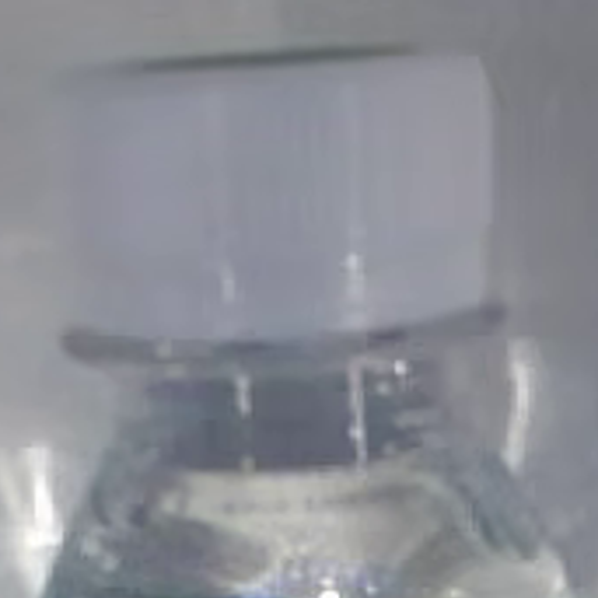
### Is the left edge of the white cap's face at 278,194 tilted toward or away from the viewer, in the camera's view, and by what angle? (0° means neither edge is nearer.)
0°

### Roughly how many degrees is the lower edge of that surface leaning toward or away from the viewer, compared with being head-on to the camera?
away by 6°

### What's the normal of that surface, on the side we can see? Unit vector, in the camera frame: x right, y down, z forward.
[0.02, 0.16, -0.99]

